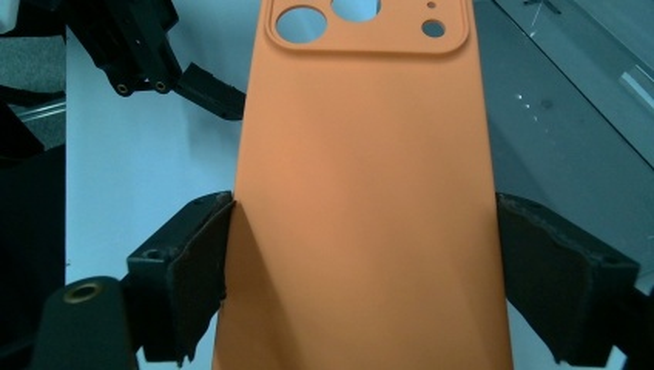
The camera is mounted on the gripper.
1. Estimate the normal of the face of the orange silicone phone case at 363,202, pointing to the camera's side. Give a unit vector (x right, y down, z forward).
x=-0.03, y=-0.24, z=-0.97
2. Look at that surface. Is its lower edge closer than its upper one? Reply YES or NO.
YES
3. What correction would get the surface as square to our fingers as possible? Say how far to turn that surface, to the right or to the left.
turn it to the right by 3 degrees
